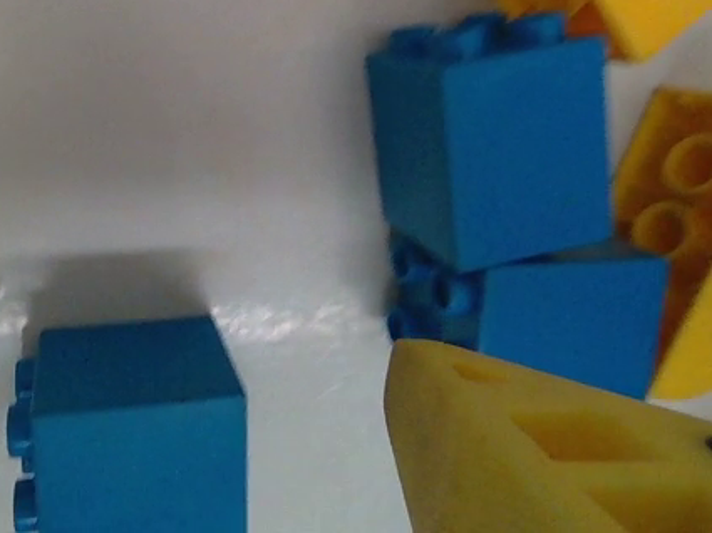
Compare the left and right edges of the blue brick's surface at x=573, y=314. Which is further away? The right edge
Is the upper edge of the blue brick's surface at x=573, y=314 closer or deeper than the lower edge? Closer
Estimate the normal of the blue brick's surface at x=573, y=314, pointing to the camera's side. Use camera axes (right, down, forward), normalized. [0.38, 0.37, -0.85]
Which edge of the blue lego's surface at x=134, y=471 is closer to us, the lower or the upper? The upper edge
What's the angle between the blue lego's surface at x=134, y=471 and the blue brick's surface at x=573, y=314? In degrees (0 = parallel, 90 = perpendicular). 1 degree
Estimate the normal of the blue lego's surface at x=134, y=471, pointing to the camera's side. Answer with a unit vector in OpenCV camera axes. [0.39, 0.36, -0.85]
